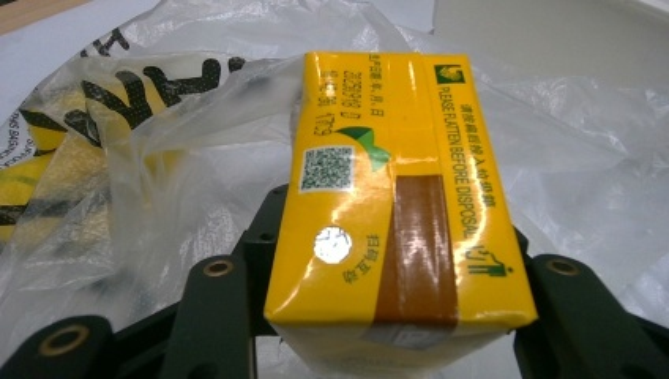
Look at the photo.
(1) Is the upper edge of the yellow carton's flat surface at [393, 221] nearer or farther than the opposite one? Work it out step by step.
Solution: Normal (right, down, forward): (-0.01, -0.46, -0.89)
Result: Farther.
